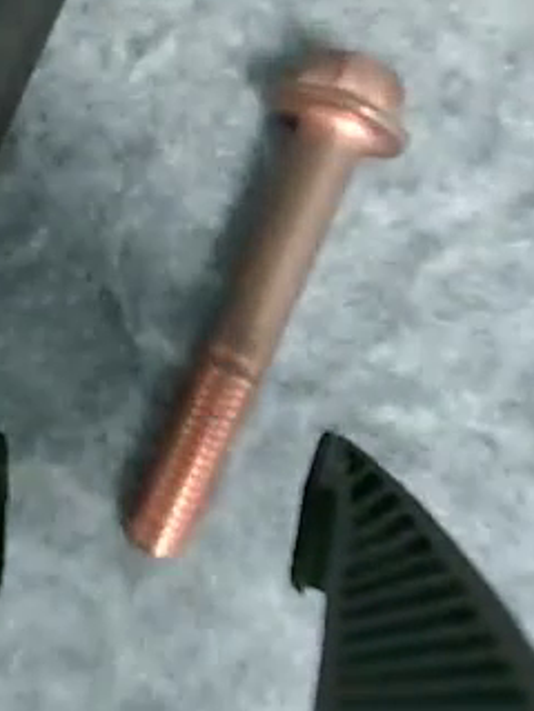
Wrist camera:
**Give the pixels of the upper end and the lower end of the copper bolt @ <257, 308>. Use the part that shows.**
<370, 58> and <147, 553>

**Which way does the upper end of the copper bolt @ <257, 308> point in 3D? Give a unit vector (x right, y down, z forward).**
(0.41, -0.91, 0.07)

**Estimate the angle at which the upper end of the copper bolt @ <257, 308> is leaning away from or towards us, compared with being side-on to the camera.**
Away from us by 6°

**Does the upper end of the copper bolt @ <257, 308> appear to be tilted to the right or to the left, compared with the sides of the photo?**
To the right

